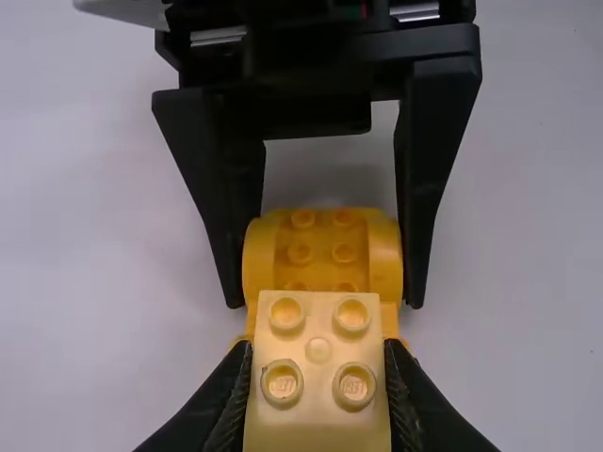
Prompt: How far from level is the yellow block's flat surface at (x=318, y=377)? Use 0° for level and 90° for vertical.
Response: 1 degree

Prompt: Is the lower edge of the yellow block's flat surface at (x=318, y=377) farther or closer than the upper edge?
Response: Closer

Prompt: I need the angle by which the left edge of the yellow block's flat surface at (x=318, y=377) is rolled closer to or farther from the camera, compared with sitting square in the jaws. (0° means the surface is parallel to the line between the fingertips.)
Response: Farther by 3 degrees

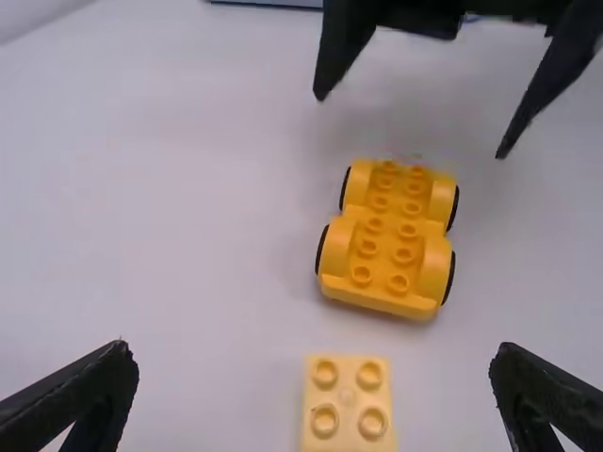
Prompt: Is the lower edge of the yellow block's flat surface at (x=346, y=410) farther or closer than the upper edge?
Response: Closer

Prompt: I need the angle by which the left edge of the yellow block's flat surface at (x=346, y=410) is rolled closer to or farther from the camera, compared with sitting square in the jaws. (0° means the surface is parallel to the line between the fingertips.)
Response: 0 degrees

